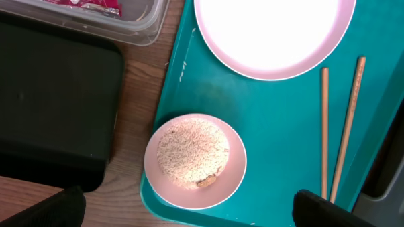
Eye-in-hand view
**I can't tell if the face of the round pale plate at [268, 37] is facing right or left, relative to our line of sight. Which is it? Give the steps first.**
Normal (right, down, forward): [0.09, 0.15, -0.98]
Result: Right.

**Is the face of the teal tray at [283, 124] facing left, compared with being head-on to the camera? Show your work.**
Normal (right, down, forward): [0.08, 0.17, -0.98]
Result: No.

